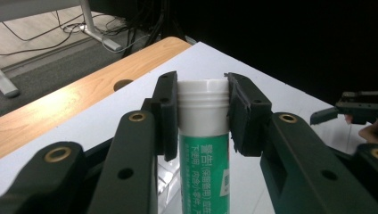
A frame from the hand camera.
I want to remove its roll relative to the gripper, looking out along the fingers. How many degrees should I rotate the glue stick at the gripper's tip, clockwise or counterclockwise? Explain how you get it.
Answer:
Ends: upper (x=201, y=79); lower (x=207, y=213)
Axis, lower to upper (right, down, forward): (-0.05, -1.00, -0.07)
Fingers: (0.00, -0.30, 0.95)
Result: turn it clockwise by 3°
